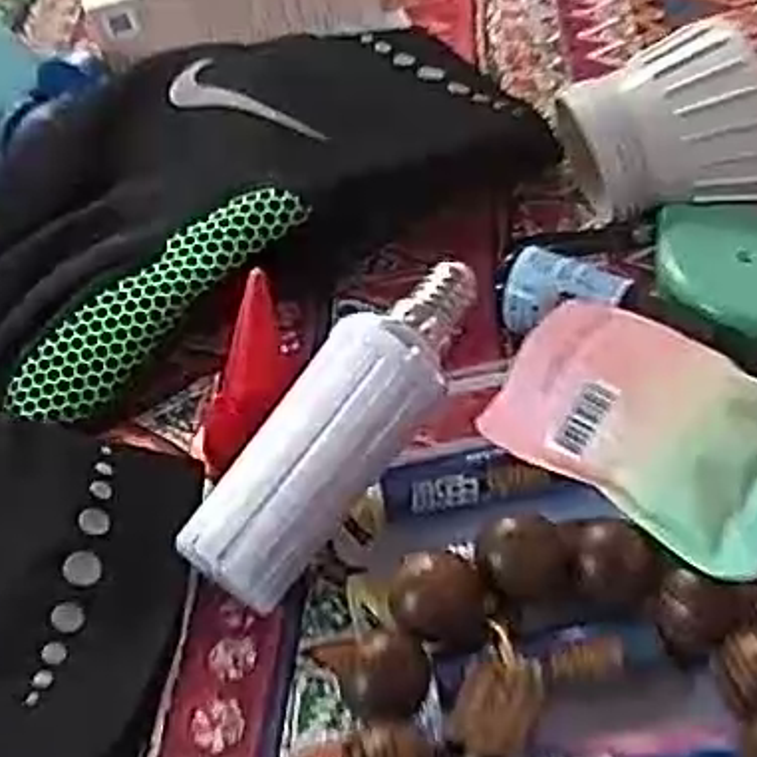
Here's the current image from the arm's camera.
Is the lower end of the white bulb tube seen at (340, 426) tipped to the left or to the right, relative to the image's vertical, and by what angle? left by 39 deg
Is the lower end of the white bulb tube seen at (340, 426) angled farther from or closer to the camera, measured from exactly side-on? closer
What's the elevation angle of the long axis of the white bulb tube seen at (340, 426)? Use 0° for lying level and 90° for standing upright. 12 deg
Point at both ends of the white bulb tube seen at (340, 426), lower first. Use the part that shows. (209, 583) and (468, 268)
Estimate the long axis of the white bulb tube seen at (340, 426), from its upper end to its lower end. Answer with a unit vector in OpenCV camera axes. [-0.59, 0.71, -0.38]
